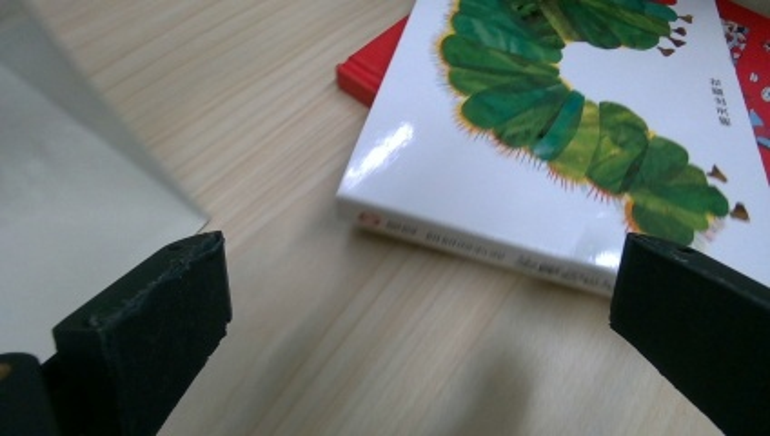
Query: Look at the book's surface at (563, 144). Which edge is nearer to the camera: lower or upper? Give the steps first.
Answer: Normal (right, down, forward): (0.07, -0.48, -0.87)
Result: Lower.
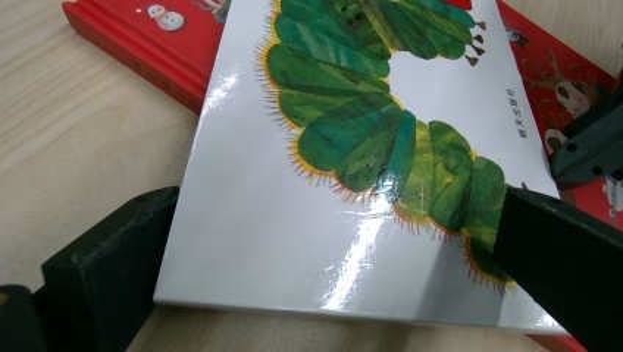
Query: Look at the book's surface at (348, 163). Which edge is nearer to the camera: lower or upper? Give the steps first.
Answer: Normal (right, down, forward): (0.27, -0.40, -0.88)
Result: Lower.
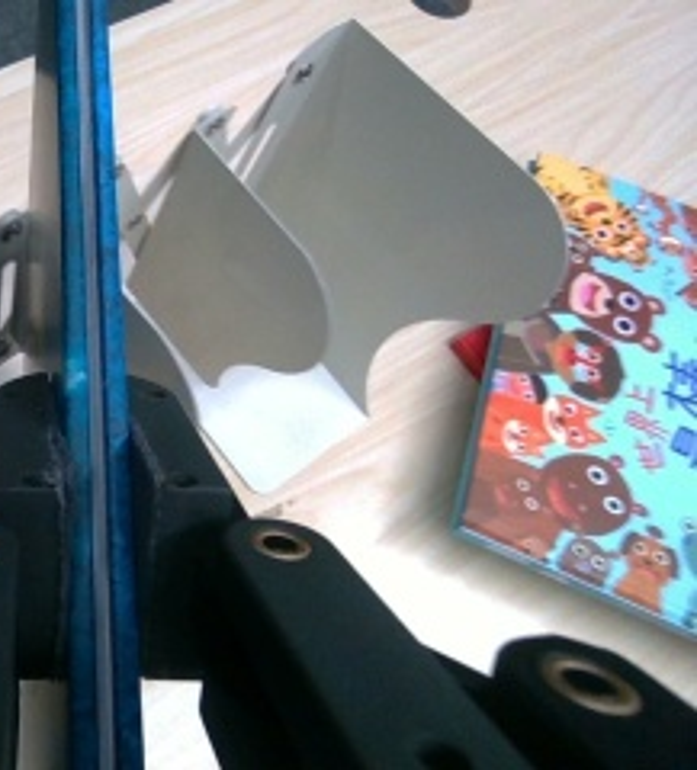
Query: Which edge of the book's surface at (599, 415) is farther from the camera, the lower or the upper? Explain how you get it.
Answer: Normal (right, down, forward): (0.44, -0.38, -0.81)
Result: Upper.
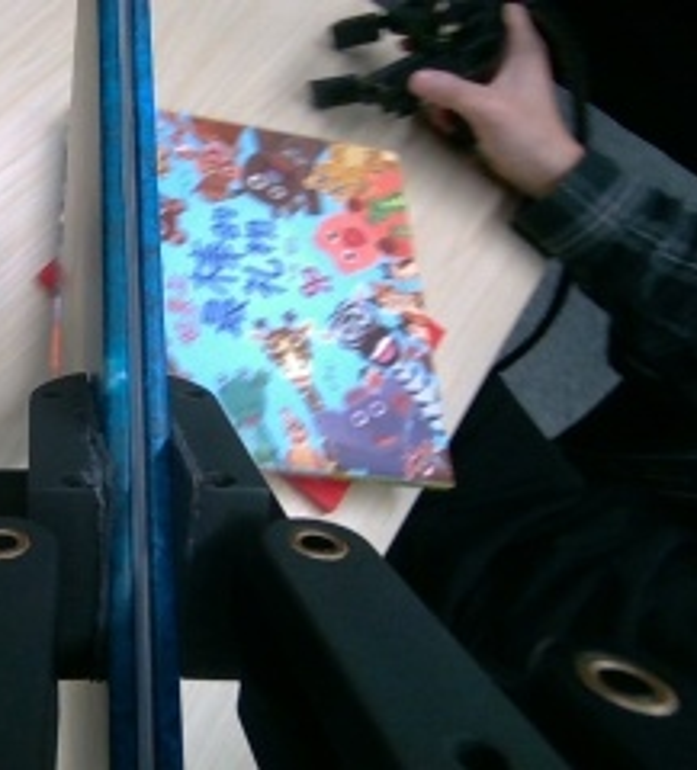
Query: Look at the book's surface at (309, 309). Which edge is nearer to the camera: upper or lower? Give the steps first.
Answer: Normal (right, down, forward): (0.50, -0.39, -0.78)
Result: Lower.
